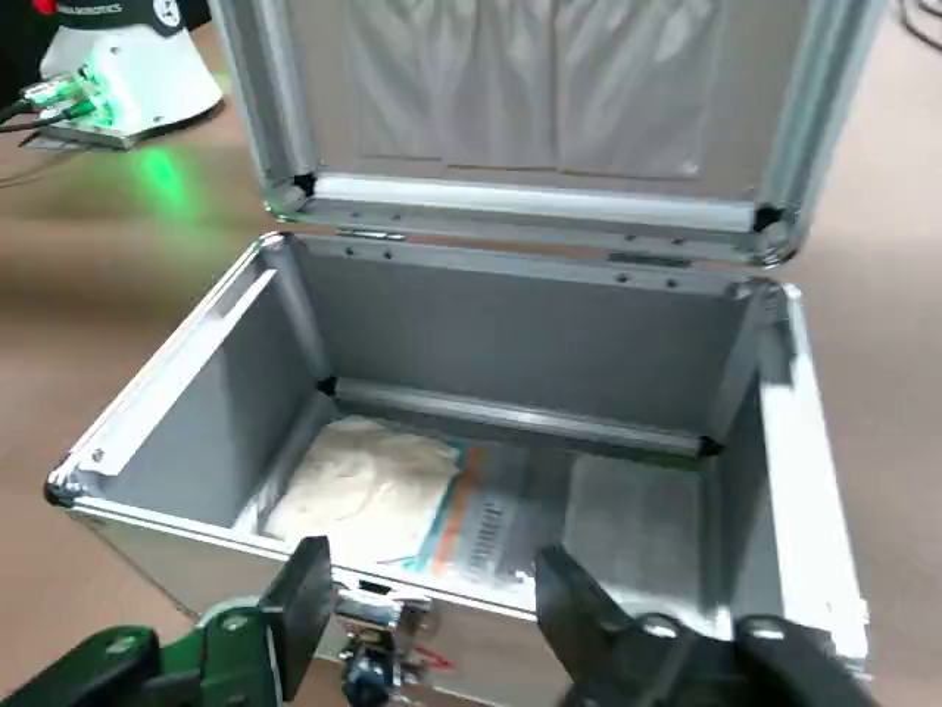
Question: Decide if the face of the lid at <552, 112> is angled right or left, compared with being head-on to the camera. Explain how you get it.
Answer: Normal (right, down, forward): (-0.27, 0.65, -0.71)
Result: left

